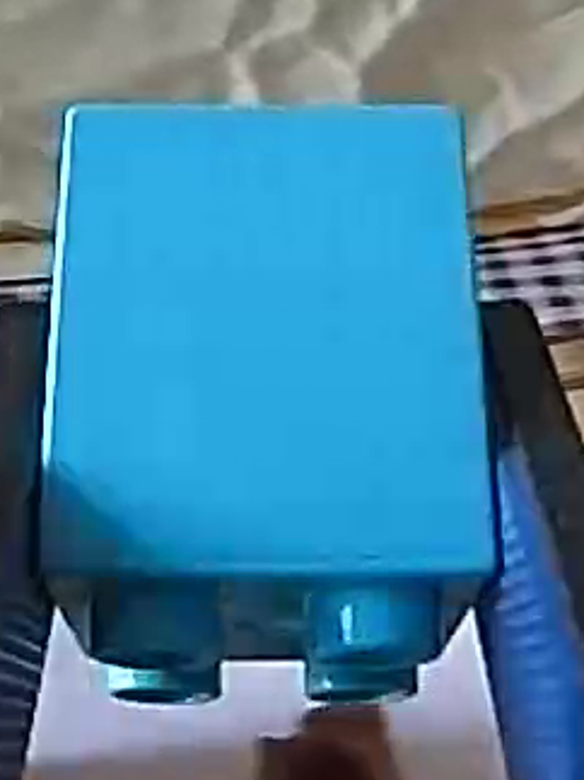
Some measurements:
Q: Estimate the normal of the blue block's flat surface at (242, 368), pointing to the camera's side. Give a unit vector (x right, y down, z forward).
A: [0.01, -0.39, -0.92]
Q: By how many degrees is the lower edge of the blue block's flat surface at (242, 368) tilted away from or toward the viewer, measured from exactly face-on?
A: Toward the viewer by 24 degrees
